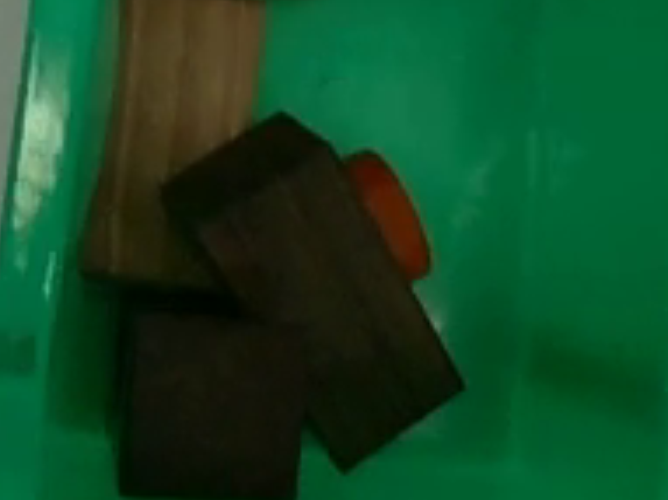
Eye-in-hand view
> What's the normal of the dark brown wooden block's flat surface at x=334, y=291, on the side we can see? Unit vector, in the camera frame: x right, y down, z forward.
(0.22, 0.12, -0.97)
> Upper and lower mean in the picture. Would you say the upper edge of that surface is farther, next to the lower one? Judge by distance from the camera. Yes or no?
no
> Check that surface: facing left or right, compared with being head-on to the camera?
right
